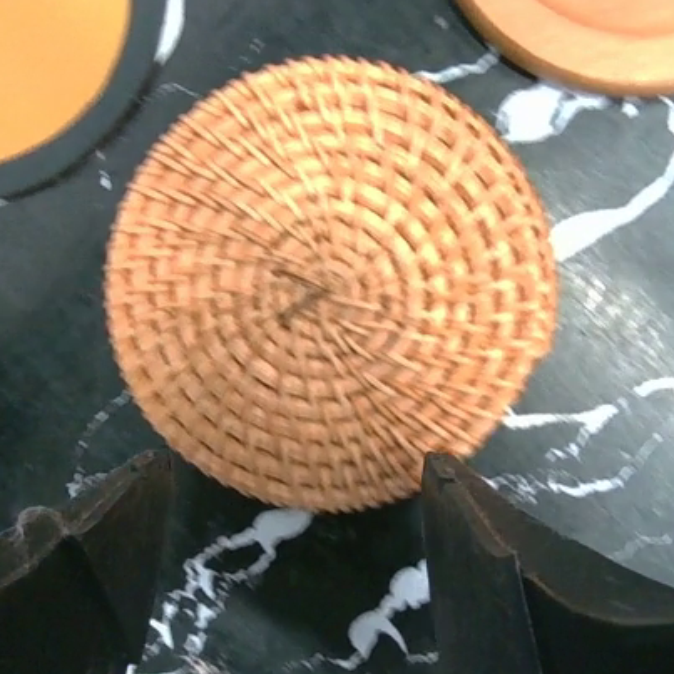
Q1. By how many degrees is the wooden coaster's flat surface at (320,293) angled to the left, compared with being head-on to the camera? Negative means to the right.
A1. 8

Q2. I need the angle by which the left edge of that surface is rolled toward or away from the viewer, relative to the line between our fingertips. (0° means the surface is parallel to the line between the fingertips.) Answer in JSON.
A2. {"direction": "away", "degrees": 8}

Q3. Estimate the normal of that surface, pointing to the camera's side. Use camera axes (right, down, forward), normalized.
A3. [-0.11, 0.04, -0.99]

